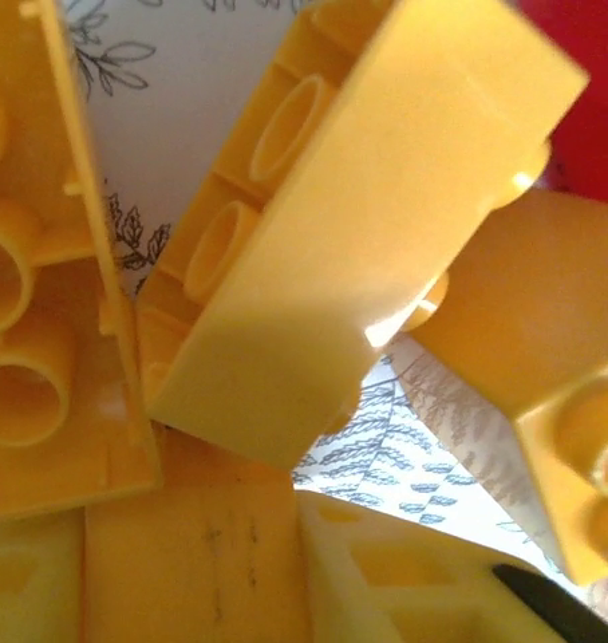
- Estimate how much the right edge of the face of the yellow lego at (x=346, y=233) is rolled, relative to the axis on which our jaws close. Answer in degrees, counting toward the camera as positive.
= -7
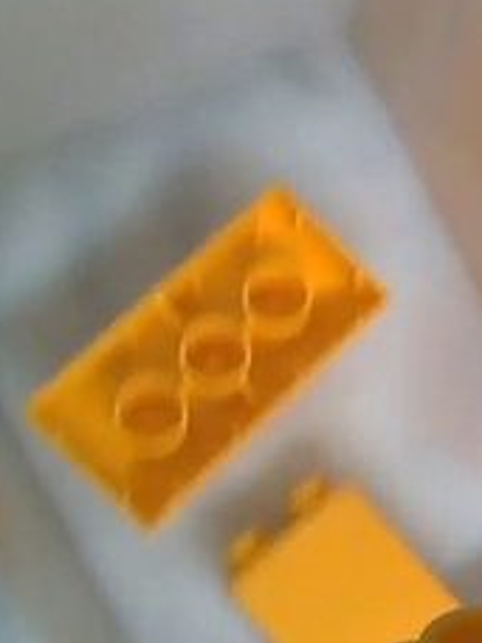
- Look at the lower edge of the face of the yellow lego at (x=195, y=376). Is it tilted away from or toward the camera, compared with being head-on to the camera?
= toward
